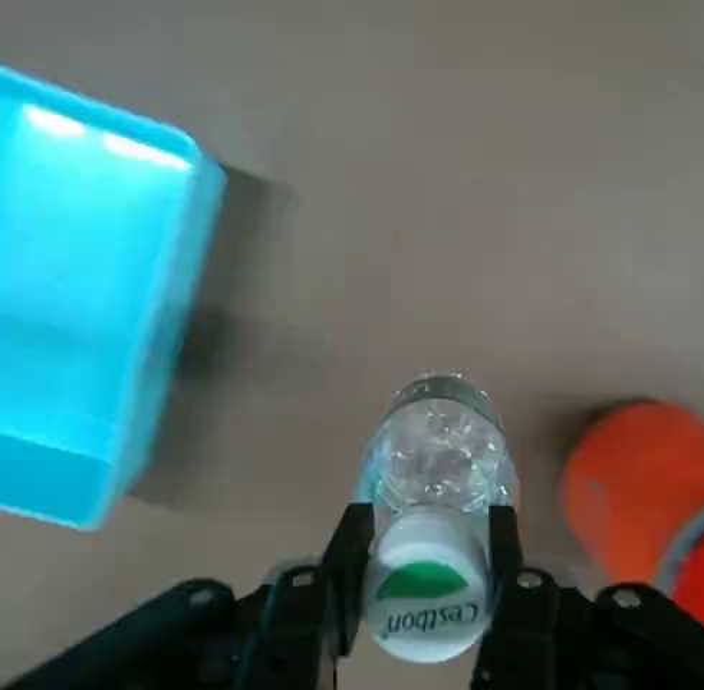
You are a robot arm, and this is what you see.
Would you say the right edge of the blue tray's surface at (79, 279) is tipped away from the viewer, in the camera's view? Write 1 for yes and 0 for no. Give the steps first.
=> Normal (right, down, forward): x=-0.08, y=0.16, z=-0.98
Result: 0
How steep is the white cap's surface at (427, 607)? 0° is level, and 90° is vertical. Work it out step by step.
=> Normal (right, down, forward): x=-0.19, y=0.21, z=-0.96
Up: x=-0.07, y=0.16, z=-0.98
Result: 7°
